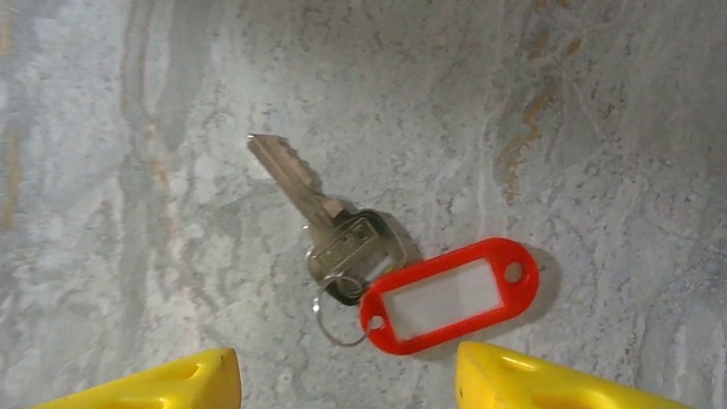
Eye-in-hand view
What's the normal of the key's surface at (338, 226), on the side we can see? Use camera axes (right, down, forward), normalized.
[0.00, 0.04, -1.00]
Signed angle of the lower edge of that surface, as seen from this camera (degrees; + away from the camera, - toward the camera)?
5
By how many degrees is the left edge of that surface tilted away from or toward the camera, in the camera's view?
Away by 3 deg.
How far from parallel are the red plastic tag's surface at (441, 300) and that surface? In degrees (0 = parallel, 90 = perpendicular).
4 deg.
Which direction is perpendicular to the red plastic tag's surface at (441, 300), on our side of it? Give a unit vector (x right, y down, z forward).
[0.06, 0.06, -1.00]
